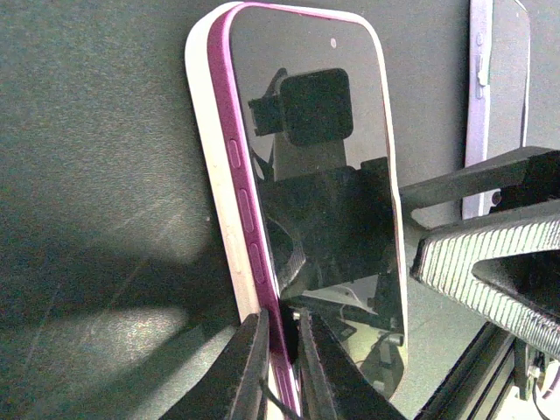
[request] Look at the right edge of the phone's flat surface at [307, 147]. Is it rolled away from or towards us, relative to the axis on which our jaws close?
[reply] away from us
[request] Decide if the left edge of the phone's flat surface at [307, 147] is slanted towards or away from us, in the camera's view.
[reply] towards us
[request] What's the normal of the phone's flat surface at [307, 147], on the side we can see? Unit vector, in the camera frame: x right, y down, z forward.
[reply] x=0.65, y=0.05, z=-0.76
